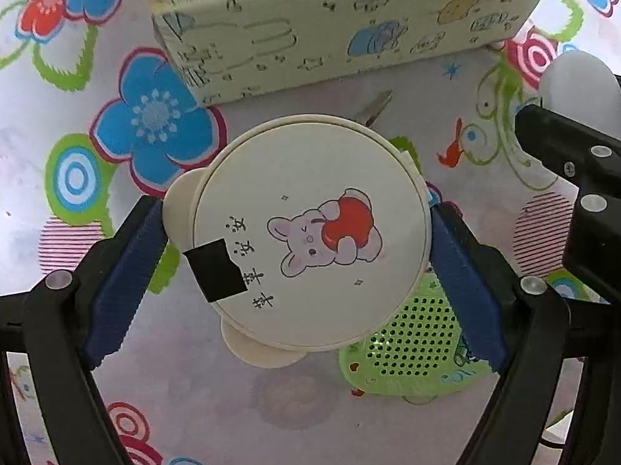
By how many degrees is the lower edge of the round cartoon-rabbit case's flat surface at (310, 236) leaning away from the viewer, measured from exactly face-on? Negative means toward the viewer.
5
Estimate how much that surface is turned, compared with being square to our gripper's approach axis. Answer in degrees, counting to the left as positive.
2
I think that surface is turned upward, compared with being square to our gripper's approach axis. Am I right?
yes
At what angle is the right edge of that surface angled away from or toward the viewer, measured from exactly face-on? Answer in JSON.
{"direction": "away", "degrees": 2}
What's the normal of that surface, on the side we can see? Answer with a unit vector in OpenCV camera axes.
(0.03, 0.08, -1.00)
